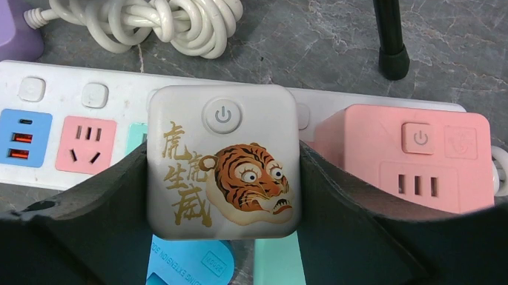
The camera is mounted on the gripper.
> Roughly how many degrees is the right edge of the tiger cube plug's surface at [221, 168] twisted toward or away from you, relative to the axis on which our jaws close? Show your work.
Normal (right, down, forward): [0.08, -0.09, -0.99]
Line between the fingertips: [1.00, -0.01, 0.07]
Result: 0 degrees
